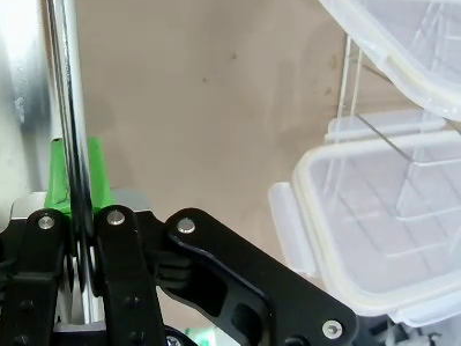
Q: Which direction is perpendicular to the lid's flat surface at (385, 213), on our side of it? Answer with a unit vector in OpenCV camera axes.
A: x=0.18, y=-0.70, z=-0.69
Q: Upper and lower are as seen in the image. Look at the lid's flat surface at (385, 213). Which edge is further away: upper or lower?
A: The upper edge.
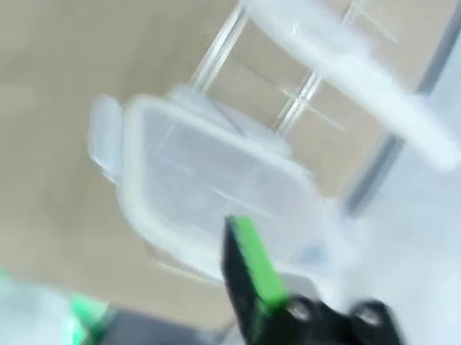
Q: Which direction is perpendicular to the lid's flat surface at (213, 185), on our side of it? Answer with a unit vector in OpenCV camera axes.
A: x=0.61, y=-0.69, z=-0.40
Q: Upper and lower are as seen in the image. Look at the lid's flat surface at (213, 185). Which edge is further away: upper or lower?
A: The upper edge.
